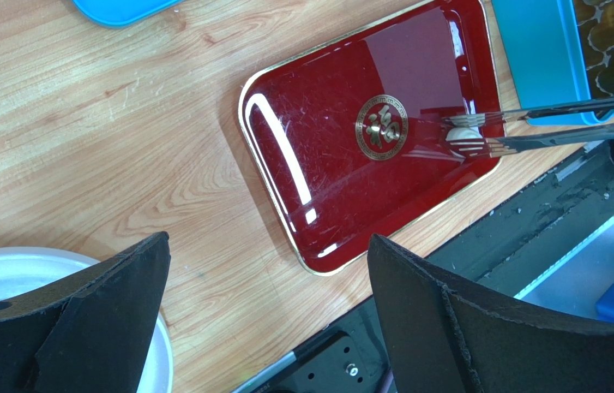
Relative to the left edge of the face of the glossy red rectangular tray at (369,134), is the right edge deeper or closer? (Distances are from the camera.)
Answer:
deeper
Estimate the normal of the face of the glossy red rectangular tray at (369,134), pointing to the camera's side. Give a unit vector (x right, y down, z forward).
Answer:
x=0.46, y=0.17, z=-0.87
